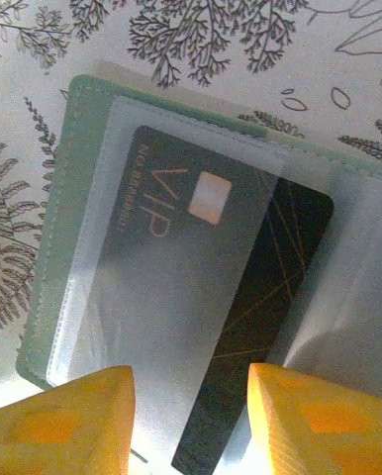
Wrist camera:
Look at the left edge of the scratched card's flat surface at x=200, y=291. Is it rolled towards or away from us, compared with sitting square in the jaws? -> away
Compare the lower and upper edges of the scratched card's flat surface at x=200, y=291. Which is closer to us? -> upper
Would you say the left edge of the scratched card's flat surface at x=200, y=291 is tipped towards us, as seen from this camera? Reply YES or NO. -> NO
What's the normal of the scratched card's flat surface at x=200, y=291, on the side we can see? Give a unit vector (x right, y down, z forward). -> (-0.46, 0.10, -0.88)
